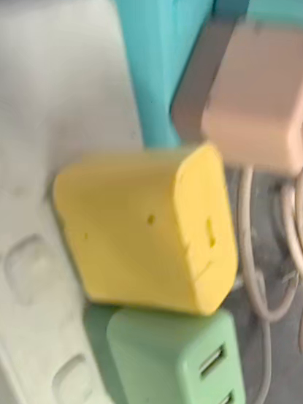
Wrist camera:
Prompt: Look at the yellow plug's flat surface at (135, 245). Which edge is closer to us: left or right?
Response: right

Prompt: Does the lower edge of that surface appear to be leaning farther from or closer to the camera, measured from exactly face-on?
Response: farther

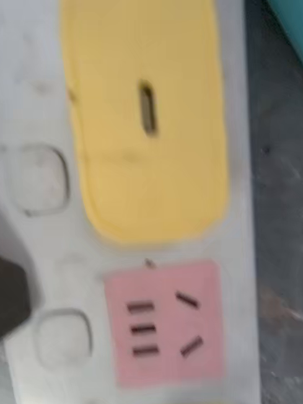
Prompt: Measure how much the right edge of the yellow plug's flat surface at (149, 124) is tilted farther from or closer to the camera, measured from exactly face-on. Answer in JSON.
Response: {"direction": "farther", "degrees": 5}

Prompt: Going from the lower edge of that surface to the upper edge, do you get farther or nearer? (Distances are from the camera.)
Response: farther

